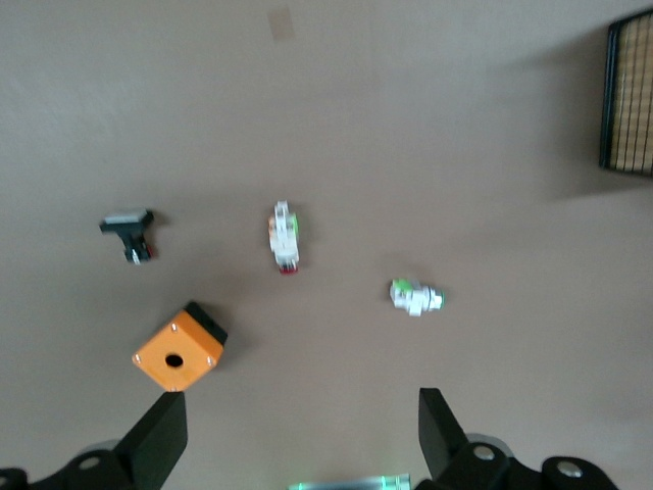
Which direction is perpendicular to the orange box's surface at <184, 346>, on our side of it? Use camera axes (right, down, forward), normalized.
x=-0.03, y=0.30, z=-0.95
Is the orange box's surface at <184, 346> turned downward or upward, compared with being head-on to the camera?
Down
